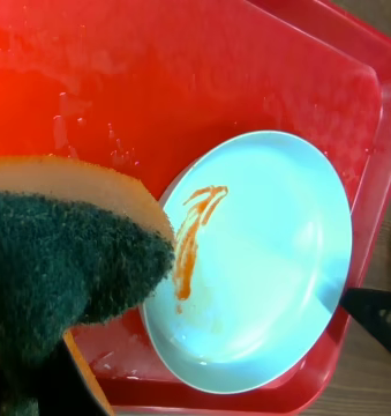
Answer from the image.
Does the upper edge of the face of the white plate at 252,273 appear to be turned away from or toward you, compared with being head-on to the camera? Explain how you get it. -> Normal (right, down, forward): [0.68, 0.15, -0.72]
Result: toward
